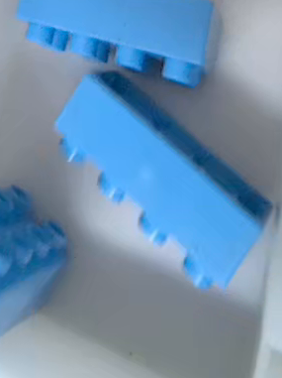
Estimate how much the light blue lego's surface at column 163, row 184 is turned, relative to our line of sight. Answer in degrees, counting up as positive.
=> -3
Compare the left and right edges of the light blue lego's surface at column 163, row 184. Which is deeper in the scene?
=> The left edge.
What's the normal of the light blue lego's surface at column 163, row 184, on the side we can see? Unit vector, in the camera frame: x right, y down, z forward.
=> x=-0.20, y=0.05, z=-0.98
